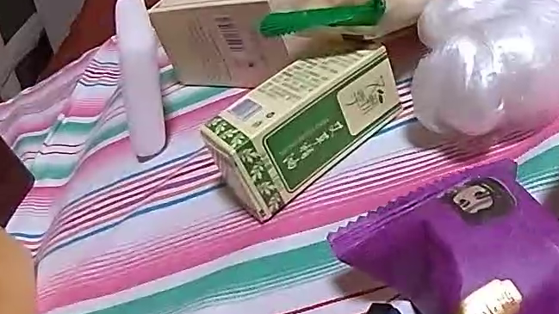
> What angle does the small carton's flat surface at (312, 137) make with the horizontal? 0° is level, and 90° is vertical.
88 degrees.
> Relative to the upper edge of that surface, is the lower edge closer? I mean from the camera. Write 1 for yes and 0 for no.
0
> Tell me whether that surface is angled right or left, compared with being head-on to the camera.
Right.
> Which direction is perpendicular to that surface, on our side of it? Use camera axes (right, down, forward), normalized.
x=0.47, y=0.31, z=-0.82
